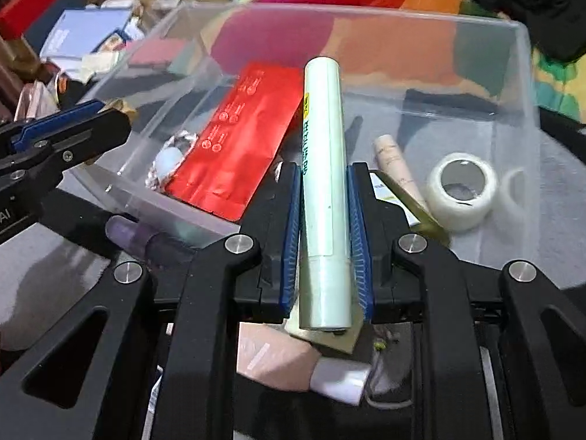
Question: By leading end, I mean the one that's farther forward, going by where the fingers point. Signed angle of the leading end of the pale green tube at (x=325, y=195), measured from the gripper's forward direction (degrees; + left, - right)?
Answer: 0

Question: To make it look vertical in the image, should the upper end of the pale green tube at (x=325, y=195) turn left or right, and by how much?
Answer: Turn it 1° right

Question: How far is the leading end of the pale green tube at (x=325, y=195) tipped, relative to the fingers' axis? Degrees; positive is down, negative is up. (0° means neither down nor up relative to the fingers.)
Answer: -34

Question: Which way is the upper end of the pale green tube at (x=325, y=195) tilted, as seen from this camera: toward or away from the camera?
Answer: Away from the camera

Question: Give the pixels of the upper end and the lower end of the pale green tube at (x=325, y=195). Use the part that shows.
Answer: (x=323, y=57) and (x=326, y=332)

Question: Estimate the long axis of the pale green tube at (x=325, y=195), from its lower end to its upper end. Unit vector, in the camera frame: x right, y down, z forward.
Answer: [0.03, -0.94, 0.35]

